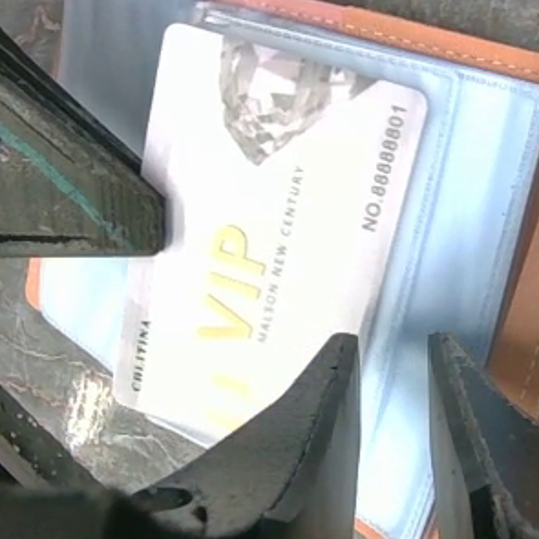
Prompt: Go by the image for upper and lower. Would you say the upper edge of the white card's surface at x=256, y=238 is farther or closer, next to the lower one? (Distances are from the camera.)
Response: closer

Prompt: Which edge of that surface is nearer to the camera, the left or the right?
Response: the right edge

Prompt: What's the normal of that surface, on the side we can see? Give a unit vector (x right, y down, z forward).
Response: [-0.41, 0.19, -0.89]

